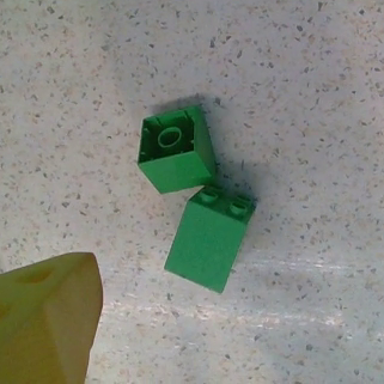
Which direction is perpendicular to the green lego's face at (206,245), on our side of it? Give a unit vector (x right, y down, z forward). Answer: [-0.26, 0.24, -0.94]
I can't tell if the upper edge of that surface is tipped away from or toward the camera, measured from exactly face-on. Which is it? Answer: Toward the camera.
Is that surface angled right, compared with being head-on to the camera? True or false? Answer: False.
